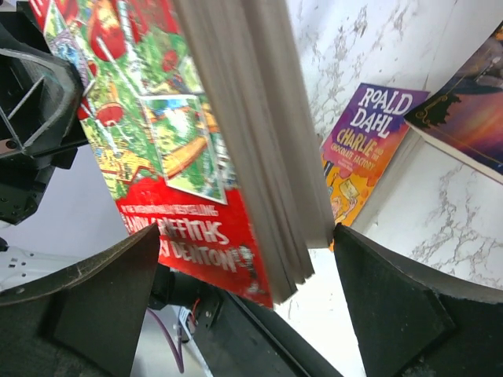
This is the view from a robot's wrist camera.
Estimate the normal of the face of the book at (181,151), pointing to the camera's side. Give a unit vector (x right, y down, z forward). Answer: (-0.66, 0.41, -0.63)
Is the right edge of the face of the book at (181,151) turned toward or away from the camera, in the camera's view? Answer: Toward
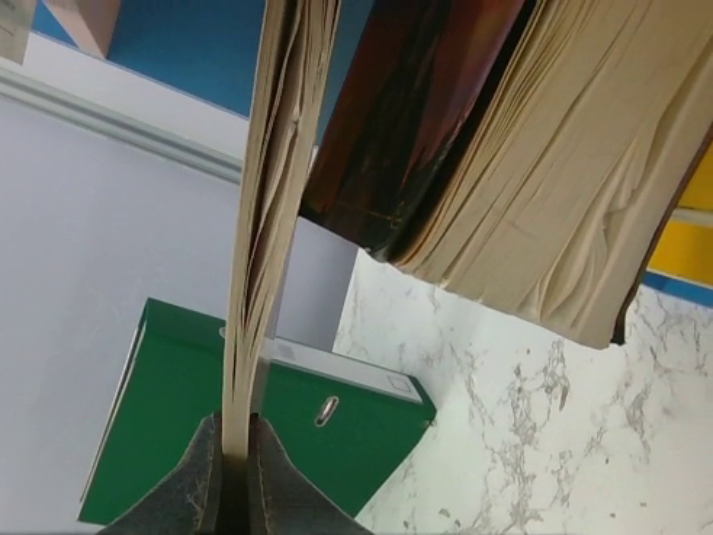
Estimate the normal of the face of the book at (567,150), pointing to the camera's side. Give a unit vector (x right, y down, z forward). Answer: (0.17, 0.17, -0.97)
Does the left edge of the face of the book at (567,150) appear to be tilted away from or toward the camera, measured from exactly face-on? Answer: Toward
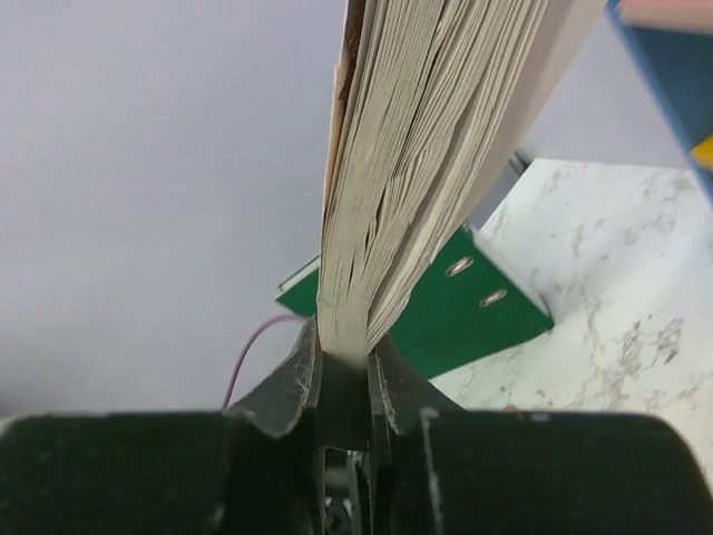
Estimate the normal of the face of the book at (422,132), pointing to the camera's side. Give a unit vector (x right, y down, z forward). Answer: (-0.02, 0.41, -0.91)
